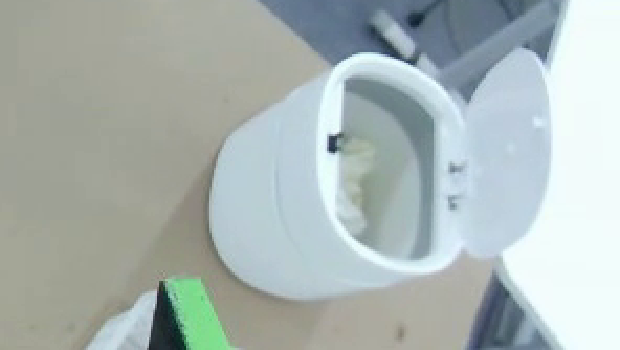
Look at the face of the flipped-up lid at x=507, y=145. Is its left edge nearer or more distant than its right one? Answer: More distant
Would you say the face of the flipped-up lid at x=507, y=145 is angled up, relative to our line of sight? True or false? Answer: True
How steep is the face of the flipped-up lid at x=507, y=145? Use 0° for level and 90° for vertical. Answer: 72°
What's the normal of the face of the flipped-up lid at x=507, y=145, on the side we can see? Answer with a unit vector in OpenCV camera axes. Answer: (-0.96, -0.10, -0.27)
